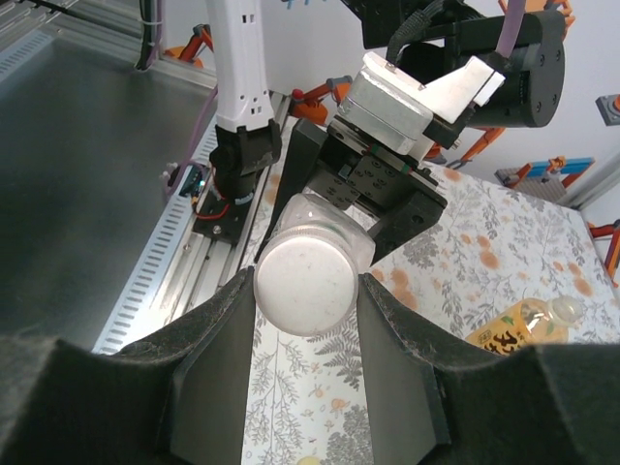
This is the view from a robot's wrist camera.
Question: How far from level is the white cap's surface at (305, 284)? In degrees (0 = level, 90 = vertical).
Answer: 48°

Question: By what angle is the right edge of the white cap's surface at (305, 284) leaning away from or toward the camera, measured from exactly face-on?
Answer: toward by 3°

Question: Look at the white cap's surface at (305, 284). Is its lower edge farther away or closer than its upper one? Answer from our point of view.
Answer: farther away

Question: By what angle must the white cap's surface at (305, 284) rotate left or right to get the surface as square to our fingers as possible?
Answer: turn it right by 3°

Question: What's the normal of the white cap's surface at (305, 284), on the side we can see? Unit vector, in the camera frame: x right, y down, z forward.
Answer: x=-0.04, y=0.14, z=-0.99

